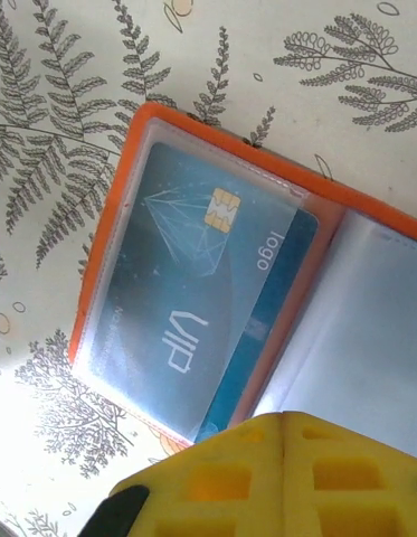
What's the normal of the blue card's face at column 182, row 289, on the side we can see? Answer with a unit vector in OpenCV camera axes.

x=-0.43, y=0.20, z=-0.88

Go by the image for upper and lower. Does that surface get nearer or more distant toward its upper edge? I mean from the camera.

nearer

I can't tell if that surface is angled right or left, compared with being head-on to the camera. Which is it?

left

